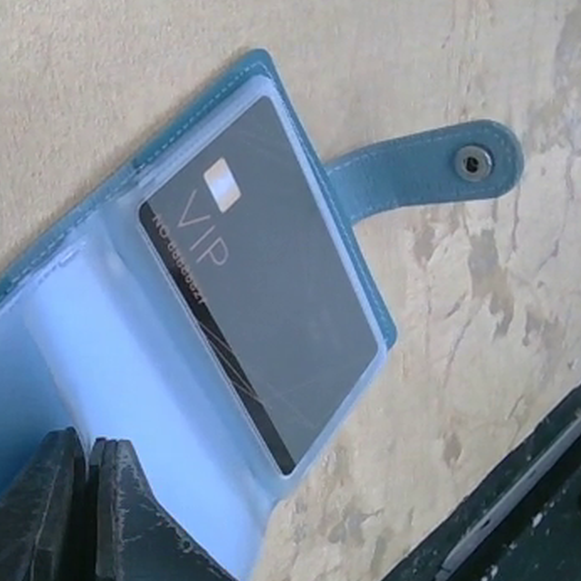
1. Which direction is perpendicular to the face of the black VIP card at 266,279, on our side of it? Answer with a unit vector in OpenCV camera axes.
(0.77, -0.02, -0.64)
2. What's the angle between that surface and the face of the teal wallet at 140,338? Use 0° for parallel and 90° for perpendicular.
1°.
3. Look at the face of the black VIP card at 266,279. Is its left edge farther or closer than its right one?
Closer.
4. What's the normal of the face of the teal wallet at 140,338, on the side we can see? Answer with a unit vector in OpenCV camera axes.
(0.75, -0.01, -0.66)
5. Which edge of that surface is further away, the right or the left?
The right edge.
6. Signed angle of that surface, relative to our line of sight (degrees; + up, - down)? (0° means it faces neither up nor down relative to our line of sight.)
-3
